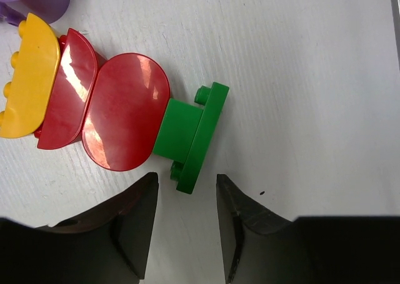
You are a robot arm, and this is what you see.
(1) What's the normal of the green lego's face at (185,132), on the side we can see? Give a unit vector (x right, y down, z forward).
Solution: (0.14, 0.12, -0.98)
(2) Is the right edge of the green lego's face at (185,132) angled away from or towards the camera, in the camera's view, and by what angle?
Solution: Away from the camera by 5 degrees
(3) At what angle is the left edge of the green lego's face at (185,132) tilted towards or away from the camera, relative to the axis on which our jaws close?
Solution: Towards the camera by 8 degrees
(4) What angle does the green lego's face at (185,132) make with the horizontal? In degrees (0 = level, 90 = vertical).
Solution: 1 degree
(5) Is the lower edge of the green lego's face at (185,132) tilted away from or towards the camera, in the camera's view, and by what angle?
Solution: Away from the camera by 5 degrees
